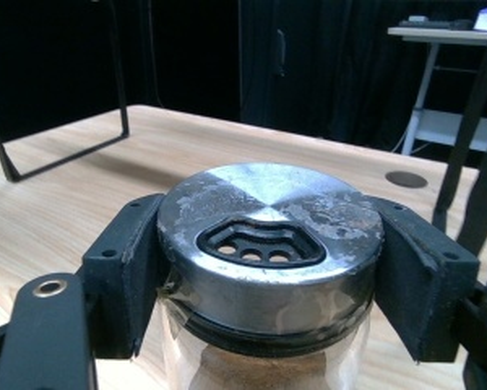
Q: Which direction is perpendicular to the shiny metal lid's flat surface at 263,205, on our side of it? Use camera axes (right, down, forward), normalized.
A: [0.04, -0.86, -0.51]
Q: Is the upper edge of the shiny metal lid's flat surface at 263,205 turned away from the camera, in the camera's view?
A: Yes
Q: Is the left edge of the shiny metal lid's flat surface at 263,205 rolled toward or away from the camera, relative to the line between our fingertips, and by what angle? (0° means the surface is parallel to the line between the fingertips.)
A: Toward by 1 degree
